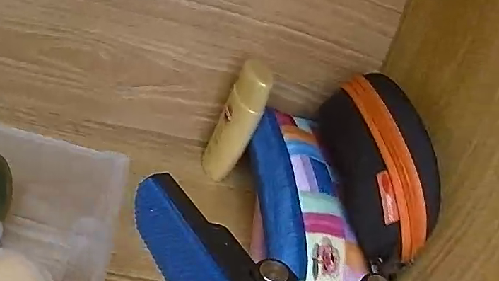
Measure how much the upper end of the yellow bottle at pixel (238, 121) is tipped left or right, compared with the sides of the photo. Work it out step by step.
Ends: upper (264, 63); lower (209, 177)
Result: 26 deg right
